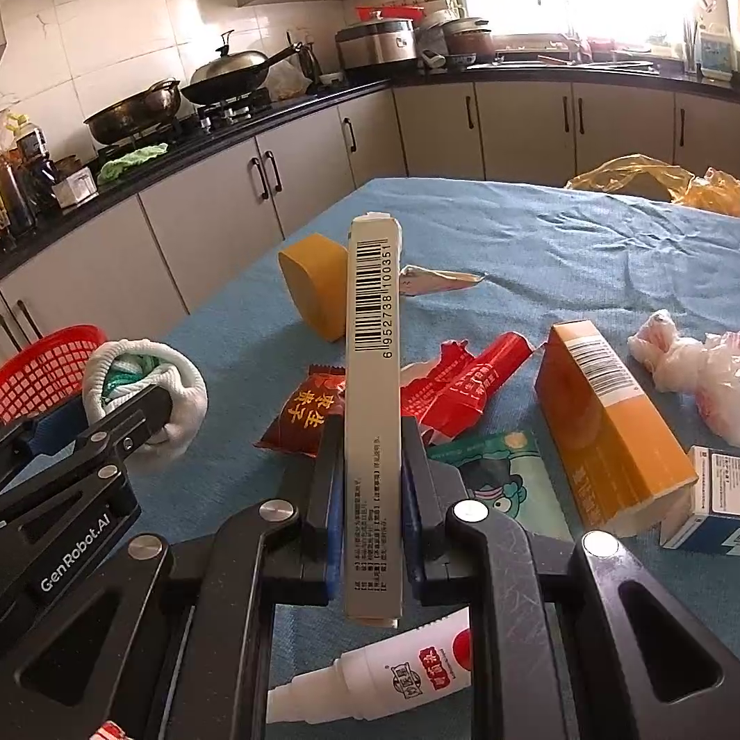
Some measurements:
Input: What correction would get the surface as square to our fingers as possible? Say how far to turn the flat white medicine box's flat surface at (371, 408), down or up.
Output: Turn it down by 34°.
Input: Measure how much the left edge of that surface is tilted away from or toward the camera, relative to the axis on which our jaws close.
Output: Away by 8°.
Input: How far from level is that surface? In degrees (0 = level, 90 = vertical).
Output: 35°.
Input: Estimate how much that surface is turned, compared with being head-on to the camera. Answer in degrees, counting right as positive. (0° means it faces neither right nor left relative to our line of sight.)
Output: -7
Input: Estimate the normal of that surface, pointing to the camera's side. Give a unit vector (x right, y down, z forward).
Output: (-0.13, -0.21, -0.97)
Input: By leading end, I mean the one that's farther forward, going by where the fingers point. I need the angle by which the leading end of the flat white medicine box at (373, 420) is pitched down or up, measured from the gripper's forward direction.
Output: Up by 56°.
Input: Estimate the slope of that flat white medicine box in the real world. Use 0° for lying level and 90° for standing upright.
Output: 34°.
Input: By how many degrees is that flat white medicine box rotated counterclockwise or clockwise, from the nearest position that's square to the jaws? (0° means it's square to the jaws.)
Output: 0°.
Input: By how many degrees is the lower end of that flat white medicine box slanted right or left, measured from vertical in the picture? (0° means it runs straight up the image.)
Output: 0°.
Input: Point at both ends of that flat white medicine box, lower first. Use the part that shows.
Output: (373, 626) and (372, 212)
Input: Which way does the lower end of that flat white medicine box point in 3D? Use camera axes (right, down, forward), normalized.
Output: (0.00, 0.98, -0.21)
